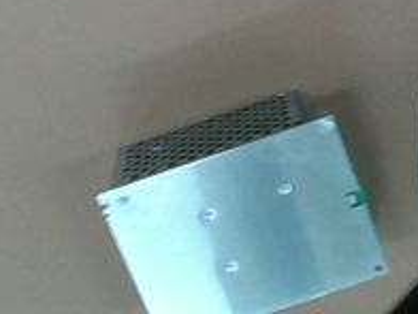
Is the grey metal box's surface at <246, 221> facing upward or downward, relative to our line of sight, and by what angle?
down by 33°
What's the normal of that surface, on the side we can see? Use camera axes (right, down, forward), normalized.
[-0.01, 0.49, -0.87]
